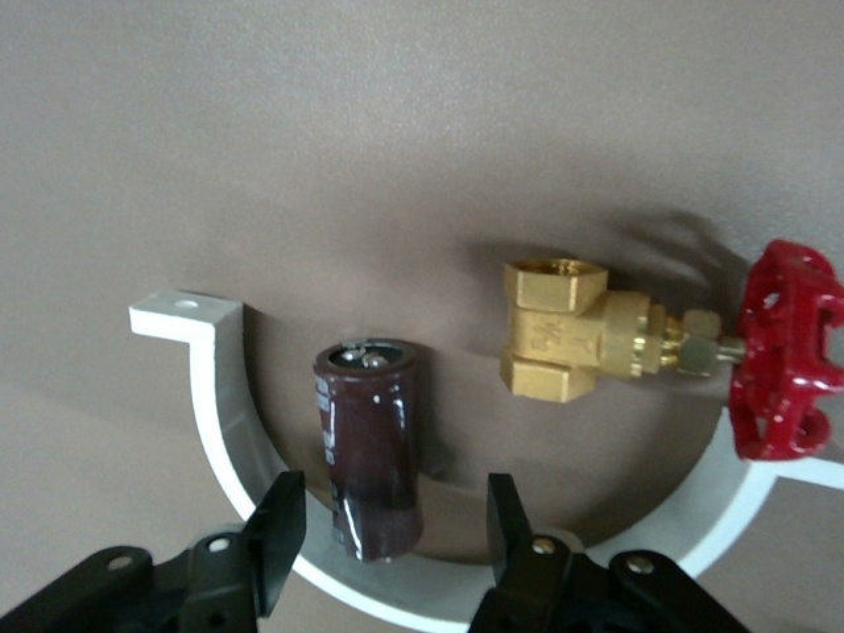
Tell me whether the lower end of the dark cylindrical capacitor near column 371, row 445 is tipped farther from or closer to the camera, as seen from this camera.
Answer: Farther from the camera
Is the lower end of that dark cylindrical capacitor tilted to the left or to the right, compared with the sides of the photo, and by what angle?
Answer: 7° to the right
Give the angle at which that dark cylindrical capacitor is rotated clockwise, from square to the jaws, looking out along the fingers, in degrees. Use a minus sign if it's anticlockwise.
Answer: -4
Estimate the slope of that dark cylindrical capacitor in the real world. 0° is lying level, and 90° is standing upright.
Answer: 3°
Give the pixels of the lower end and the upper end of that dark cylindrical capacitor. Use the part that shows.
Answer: column 385, row 560 and column 358, row 340
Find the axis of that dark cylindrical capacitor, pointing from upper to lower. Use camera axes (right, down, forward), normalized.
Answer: x=0.09, y=0.97, z=0.23
